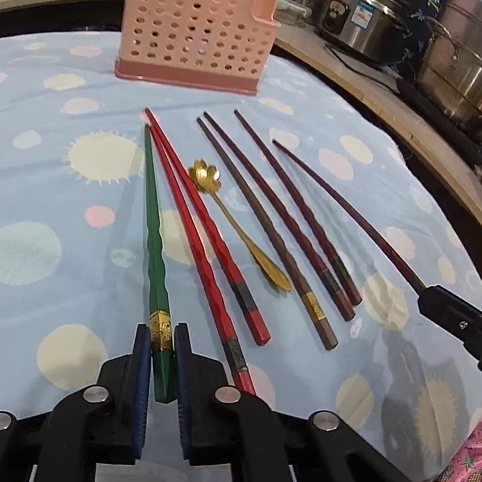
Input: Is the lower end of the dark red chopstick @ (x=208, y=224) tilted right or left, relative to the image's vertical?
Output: right
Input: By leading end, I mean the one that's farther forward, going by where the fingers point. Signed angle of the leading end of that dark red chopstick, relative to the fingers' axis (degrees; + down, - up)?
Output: -41
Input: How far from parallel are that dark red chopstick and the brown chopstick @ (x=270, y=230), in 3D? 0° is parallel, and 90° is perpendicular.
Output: 1°
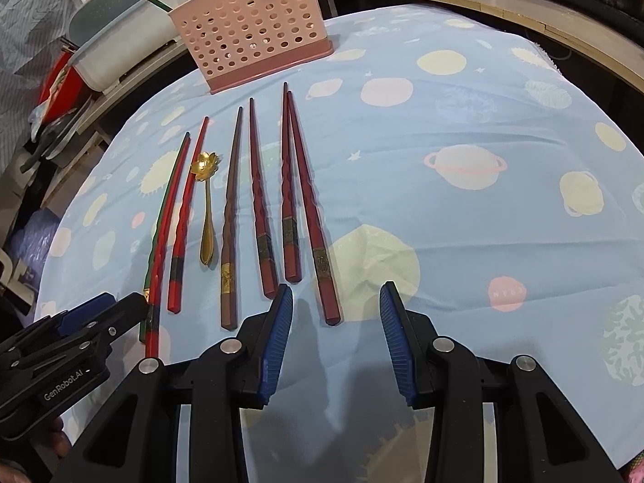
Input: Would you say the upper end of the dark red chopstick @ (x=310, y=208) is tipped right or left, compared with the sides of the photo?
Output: left
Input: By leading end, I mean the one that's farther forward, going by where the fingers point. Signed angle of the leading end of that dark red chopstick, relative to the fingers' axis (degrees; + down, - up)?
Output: -37
